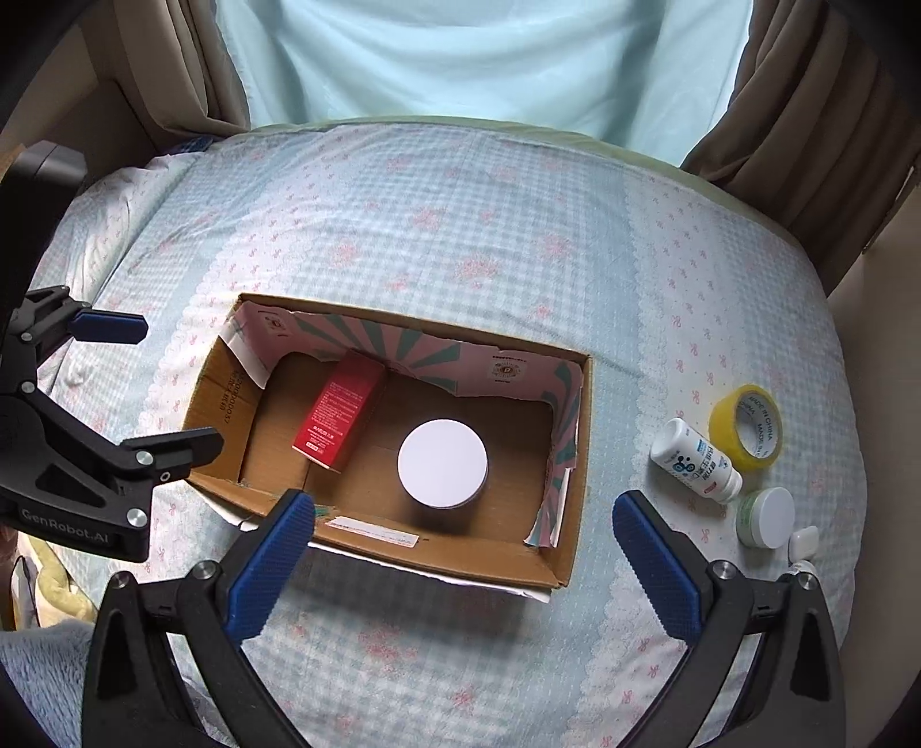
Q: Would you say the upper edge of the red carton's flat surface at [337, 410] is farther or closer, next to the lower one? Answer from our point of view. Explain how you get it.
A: Normal (right, down, forward): (0.06, -0.38, -0.92)
Result: Farther
